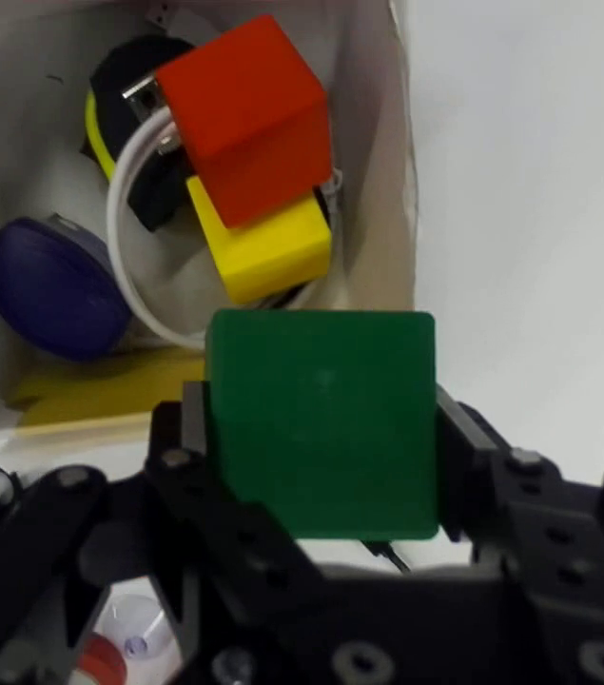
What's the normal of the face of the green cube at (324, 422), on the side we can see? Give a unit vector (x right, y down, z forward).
x=0.16, y=-0.13, z=-0.98
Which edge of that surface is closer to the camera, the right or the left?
left
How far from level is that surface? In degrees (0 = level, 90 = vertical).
22 degrees
